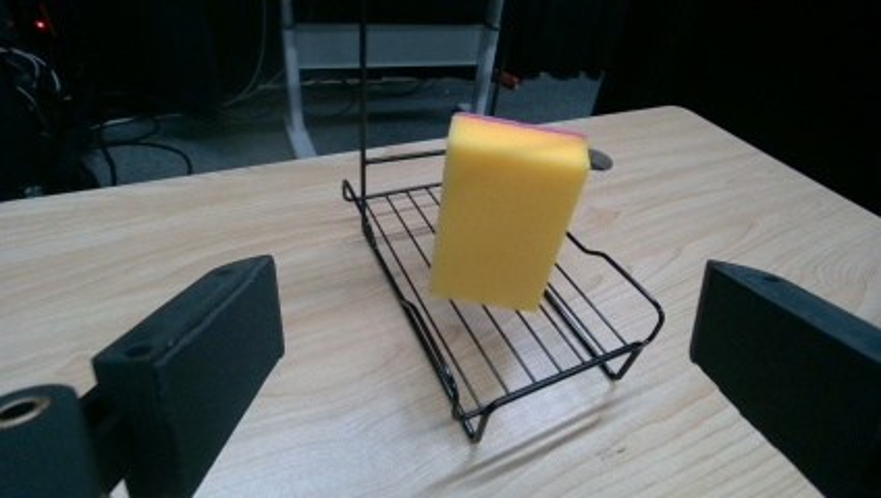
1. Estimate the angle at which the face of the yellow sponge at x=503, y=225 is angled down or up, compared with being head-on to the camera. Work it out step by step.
Normal (right, down, forward): (-0.10, 0.64, -0.76)
Result: Down by 37°.
